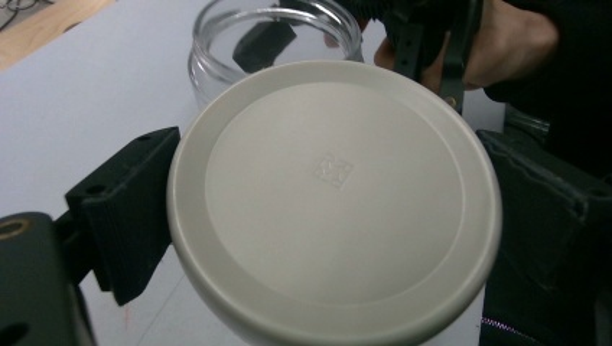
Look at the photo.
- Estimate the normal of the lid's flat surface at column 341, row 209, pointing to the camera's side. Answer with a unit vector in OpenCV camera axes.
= [0.01, -0.46, -0.89]
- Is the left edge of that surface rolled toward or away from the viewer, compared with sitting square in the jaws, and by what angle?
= 1 degree toward the viewer.
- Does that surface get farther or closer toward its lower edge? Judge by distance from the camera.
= Closer.
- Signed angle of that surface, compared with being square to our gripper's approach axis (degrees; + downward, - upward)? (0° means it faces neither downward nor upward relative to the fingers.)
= -45
